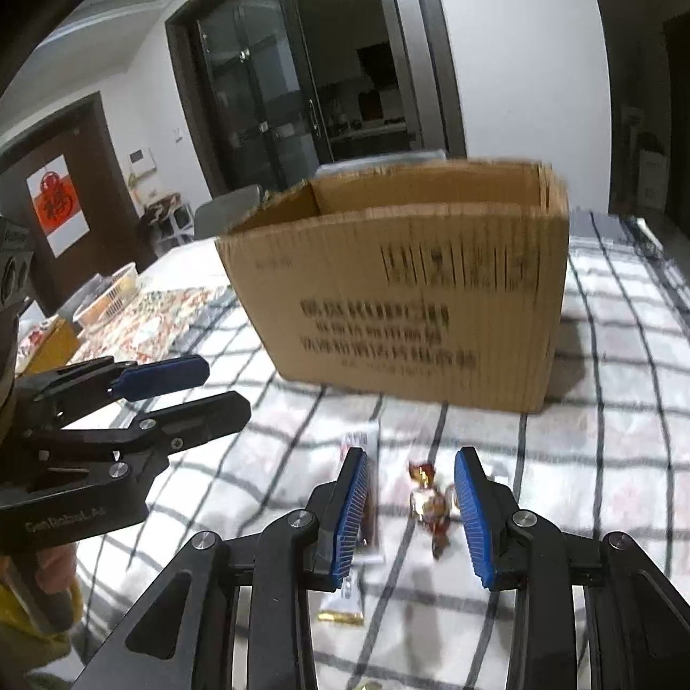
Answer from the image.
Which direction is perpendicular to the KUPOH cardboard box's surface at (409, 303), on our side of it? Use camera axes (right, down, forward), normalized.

[-0.42, 0.67, -0.61]

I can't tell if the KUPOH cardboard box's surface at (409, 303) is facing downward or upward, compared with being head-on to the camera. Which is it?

downward

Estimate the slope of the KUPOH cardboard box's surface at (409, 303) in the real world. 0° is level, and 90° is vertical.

90°

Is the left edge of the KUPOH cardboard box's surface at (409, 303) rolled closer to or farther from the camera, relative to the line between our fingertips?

farther from the camera

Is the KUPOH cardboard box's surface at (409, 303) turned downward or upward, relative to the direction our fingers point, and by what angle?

34° downward

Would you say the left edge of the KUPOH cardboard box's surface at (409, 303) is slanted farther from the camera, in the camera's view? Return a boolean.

true

